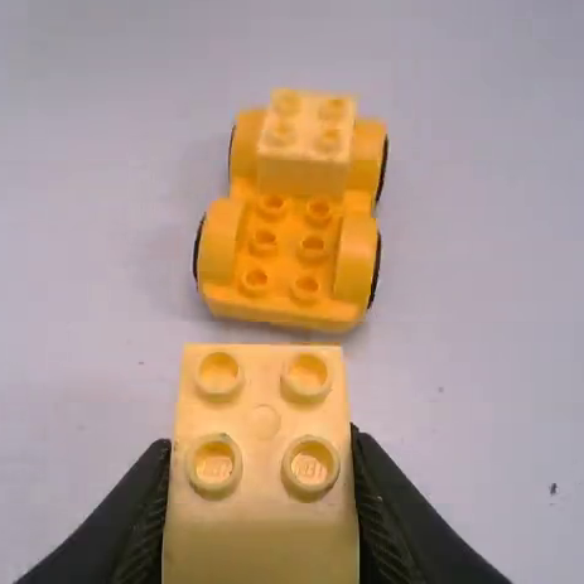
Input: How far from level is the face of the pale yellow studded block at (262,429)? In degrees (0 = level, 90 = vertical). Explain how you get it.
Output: Normal (right, down, forward): x=0.04, y=-0.46, z=-0.89
Up: x=0.03, y=-0.52, z=-0.85
Result: 4 degrees.
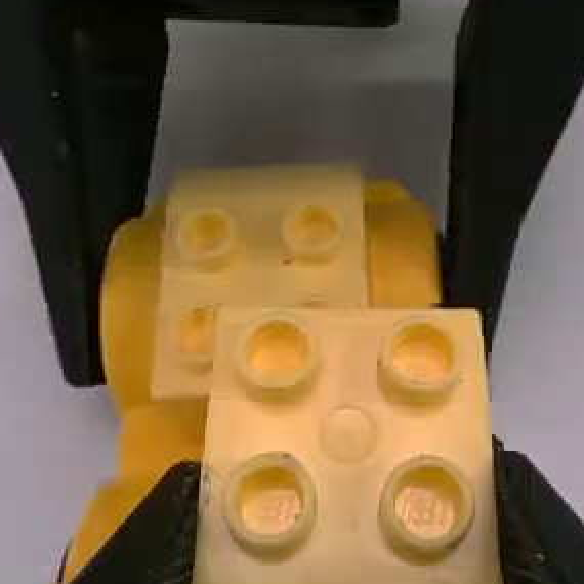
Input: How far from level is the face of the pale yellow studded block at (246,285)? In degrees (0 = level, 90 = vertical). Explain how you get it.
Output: Normal (right, down, forward): x=-0.19, y=-0.36, z=-0.92
Up: x=-0.10, y=-0.43, z=-0.90
Result: 6 degrees.
